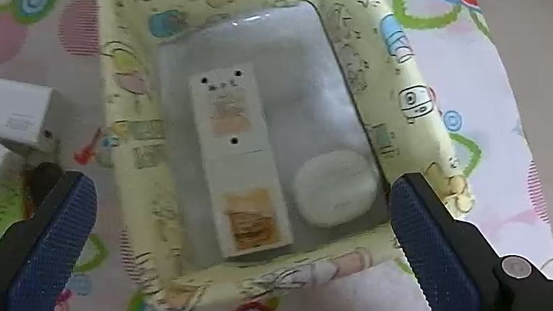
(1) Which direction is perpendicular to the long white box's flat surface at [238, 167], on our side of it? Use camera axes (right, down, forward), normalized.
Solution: [0.02, -0.19, -0.98]
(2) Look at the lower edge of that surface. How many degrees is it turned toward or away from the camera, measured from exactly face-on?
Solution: toward the camera by 9 degrees
